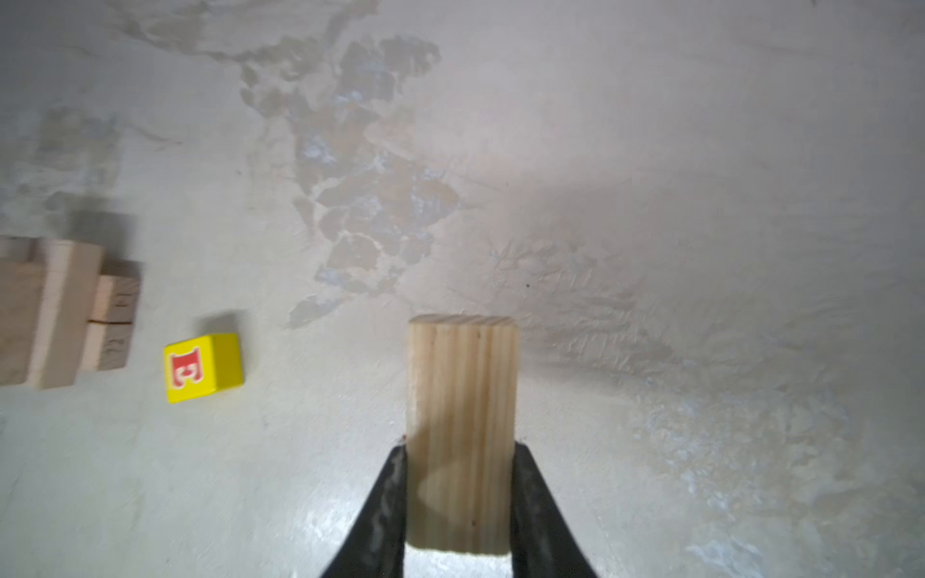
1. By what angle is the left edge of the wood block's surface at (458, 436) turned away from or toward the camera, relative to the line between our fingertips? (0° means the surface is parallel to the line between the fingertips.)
4° away from the camera
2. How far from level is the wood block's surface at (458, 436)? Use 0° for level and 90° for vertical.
10°
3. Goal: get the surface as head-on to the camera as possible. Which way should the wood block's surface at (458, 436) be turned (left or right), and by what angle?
Turn it 3° right
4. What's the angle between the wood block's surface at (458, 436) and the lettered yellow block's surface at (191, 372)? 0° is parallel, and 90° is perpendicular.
10°
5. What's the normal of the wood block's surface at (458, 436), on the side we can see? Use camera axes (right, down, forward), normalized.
[-0.04, 0.06, -1.00]
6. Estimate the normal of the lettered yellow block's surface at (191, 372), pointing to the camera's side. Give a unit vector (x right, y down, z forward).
[-0.12, -0.10, -0.99]
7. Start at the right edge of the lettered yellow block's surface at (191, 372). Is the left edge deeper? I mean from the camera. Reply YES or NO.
YES
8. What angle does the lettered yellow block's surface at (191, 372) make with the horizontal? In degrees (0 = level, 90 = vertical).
0°
